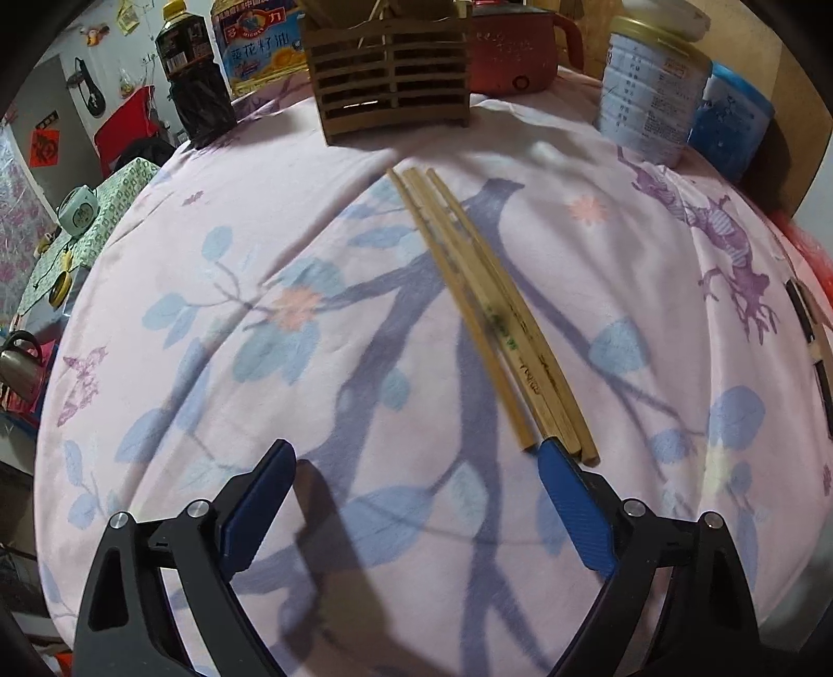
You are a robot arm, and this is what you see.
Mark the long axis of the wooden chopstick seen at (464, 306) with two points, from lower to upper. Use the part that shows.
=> (530, 448) and (389, 169)
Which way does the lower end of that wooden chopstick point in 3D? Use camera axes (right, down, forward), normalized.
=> [0.30, 0.81, -0.51]
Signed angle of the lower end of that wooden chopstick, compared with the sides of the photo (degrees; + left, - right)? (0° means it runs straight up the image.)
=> -27
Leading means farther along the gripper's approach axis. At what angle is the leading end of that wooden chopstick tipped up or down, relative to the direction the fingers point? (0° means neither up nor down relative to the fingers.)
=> 45 deg up.
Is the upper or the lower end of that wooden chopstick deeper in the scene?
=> The upper end.
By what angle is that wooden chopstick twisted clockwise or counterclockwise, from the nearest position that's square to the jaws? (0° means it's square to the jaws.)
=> 24 deg counterclockwise.
